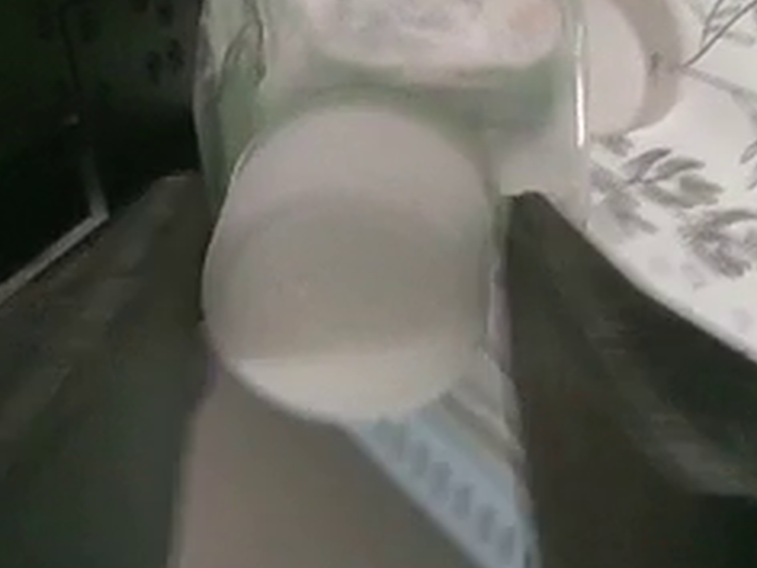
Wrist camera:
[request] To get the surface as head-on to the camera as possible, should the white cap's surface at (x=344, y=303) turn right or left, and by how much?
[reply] Turn it left by 2 degrees.
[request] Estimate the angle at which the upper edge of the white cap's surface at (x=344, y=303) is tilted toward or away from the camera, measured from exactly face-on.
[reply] Toward by 23 degrees.
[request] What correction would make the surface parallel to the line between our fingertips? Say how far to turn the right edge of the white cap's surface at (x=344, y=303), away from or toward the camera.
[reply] Turn it toward the camera by 3 degrees.
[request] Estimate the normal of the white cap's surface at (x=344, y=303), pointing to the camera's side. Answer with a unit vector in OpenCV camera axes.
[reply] x=0.05, y=0.38, z=-0.92
